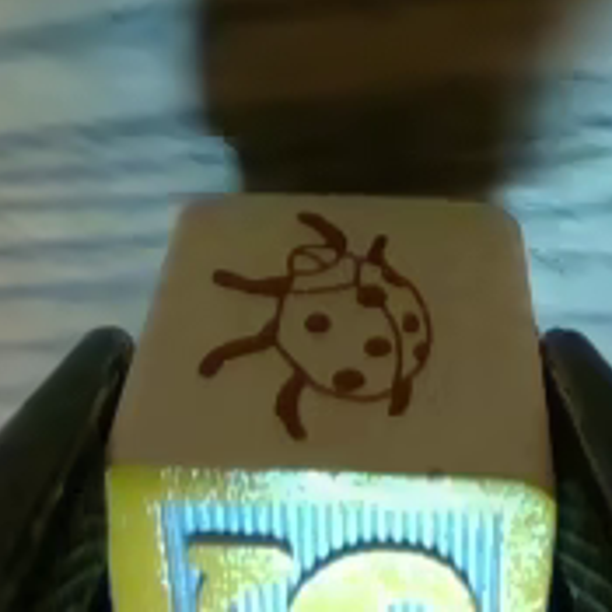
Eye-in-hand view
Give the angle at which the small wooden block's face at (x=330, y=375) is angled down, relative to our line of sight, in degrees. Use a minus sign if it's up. -43
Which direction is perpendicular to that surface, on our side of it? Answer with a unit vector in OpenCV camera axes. x=0.01, y=-0.72, z=-0.69
